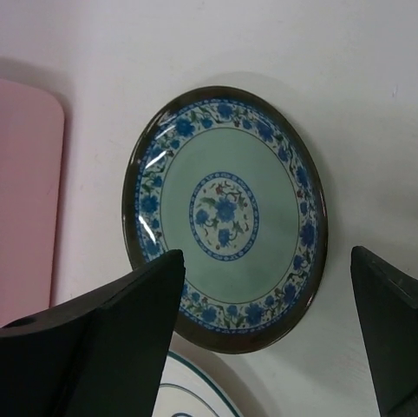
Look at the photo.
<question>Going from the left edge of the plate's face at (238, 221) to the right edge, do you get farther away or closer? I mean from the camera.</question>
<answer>closer</answer>
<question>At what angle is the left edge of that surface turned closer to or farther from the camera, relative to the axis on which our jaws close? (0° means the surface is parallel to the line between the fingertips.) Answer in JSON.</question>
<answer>{"direction": "farther", "degrees": 32}</answer>
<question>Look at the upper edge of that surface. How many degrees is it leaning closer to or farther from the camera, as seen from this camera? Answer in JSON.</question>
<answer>{"direction": "closer", "degrees": 6}</answer>
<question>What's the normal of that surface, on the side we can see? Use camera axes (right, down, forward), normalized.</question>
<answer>x=-0.69, y=0.05, z=-0.72</answer>
